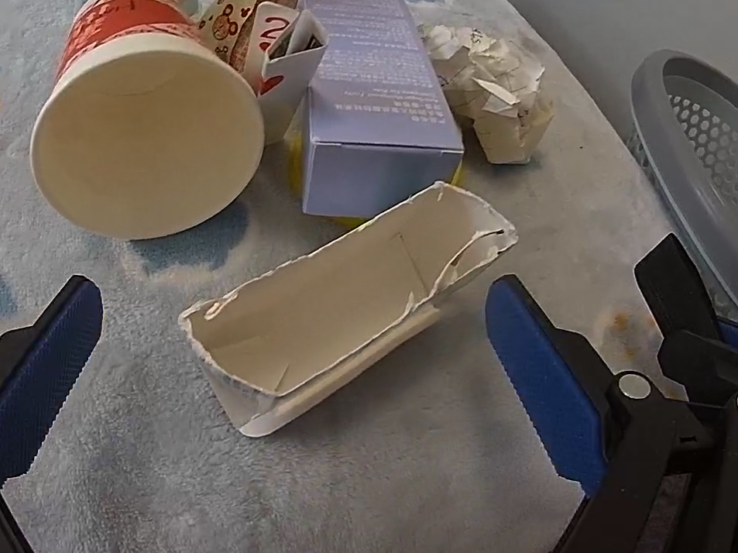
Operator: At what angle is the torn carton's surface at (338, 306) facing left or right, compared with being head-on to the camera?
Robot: Right by 17°
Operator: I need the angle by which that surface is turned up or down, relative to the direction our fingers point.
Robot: Up by 44°
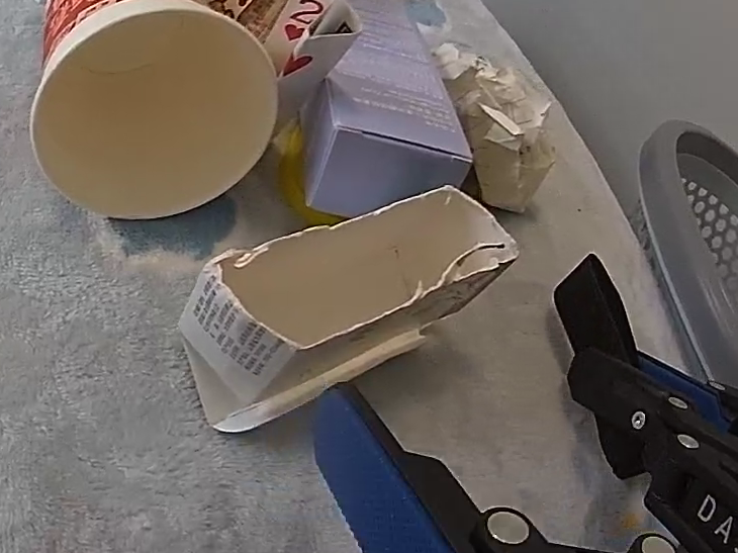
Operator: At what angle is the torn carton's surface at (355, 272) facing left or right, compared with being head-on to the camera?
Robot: Right by 30°
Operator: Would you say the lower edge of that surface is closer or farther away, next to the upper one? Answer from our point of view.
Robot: Closer
